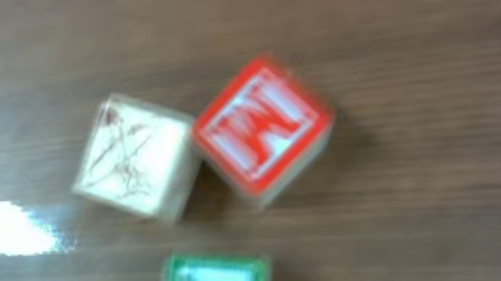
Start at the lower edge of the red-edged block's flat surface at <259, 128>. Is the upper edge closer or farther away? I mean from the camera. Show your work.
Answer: Normal (right, down, forward): [-0.09, -0.26, -0.96]
Result: farther away
